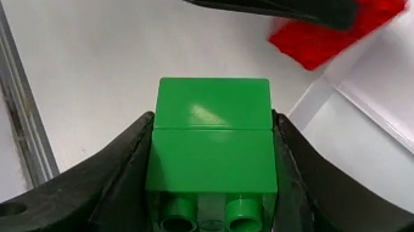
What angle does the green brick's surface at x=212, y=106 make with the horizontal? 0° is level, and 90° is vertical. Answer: 41 degrees
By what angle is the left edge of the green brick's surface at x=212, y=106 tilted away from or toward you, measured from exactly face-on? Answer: 3 degrees away
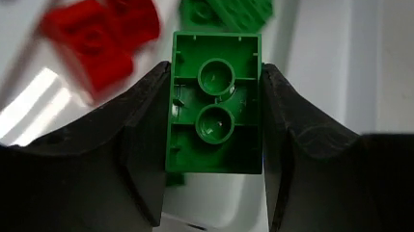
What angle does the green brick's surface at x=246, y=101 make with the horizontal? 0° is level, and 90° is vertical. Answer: 22 degrees
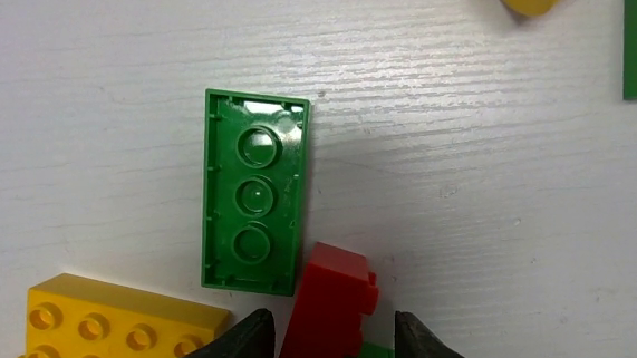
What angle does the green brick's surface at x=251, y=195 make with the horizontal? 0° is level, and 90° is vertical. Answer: 1 degree
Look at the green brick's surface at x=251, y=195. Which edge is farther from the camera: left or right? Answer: Left
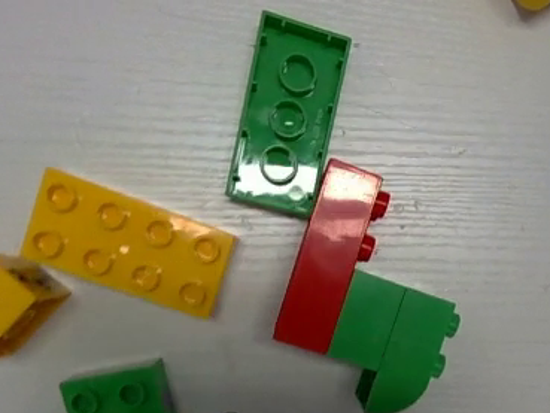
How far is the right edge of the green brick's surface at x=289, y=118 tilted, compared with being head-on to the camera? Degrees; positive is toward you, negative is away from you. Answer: -2
